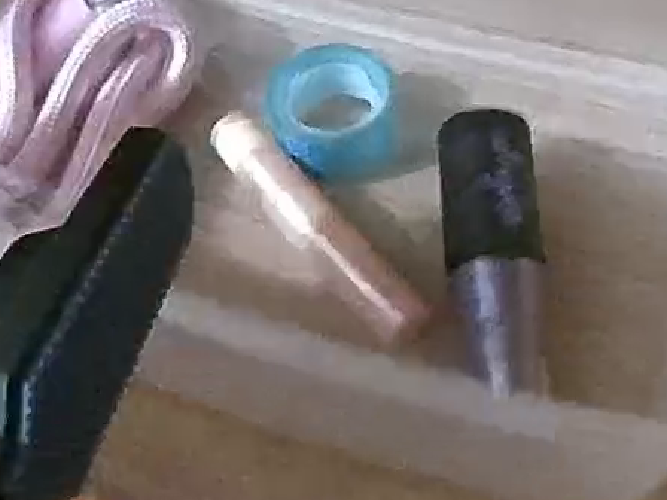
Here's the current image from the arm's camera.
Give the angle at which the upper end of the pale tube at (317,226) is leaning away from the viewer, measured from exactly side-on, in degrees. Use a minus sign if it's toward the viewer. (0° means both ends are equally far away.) 30
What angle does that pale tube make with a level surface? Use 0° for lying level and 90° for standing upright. 1 degree
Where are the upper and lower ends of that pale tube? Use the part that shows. (221,115) and (417,332)
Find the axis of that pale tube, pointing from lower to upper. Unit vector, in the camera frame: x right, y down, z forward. (-0.59, -0.66, 0.46)
